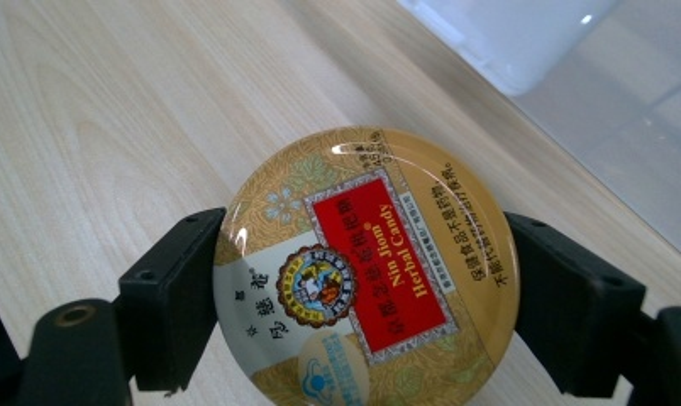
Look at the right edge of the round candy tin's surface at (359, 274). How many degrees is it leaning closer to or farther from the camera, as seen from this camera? Farther by 4°.
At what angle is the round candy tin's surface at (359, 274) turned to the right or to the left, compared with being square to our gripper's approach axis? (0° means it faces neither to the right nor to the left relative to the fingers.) Left by 3°.
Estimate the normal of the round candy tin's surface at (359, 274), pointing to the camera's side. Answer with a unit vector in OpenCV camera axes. (0.02, -0.23, -0.97)
